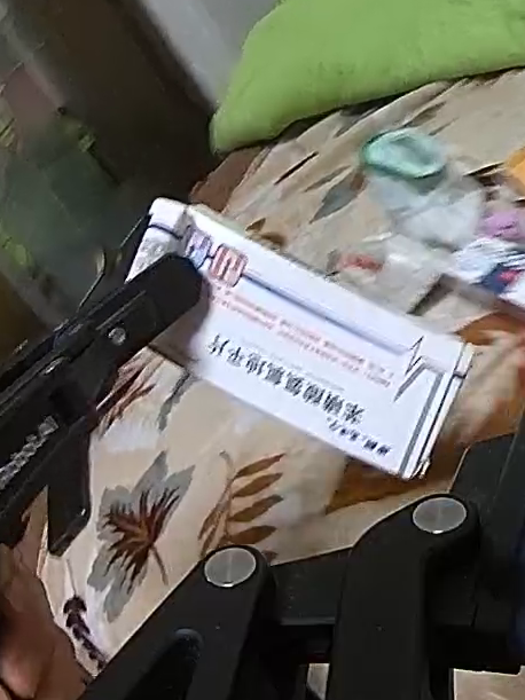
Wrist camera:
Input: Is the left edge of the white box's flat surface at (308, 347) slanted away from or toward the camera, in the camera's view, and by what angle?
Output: Away from the camera by 9°.
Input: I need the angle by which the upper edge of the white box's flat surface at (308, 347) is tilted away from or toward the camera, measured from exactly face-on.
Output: Toward the camera by 4°.
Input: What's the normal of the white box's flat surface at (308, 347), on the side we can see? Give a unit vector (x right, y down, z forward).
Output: (-0.23, 0.07, -0.97)
